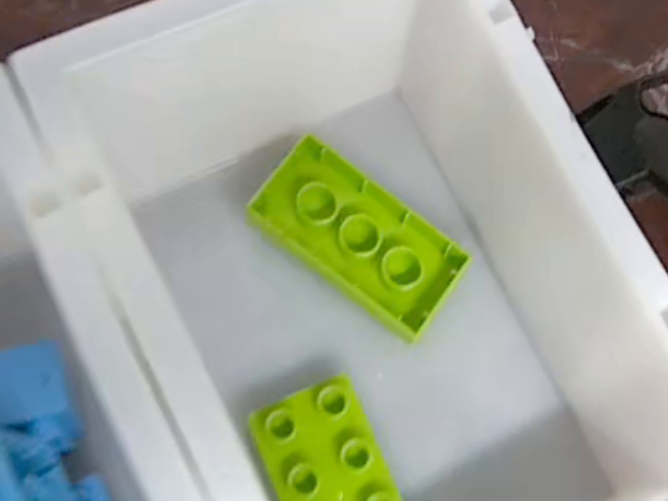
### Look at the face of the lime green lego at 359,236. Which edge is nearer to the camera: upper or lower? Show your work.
Normal (right, down, forward): (0.05, -0.31, -0.95)
Result: The lower edge

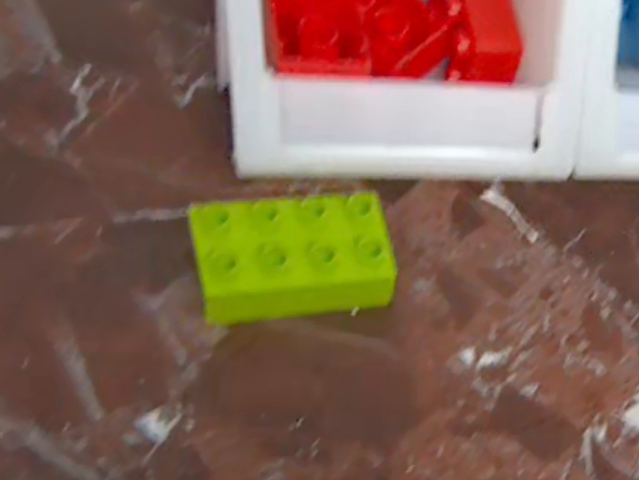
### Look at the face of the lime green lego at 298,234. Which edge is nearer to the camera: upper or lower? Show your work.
Normal (right, down, forward): (0.11, -0.51, -0.85)
Result: The lower edge

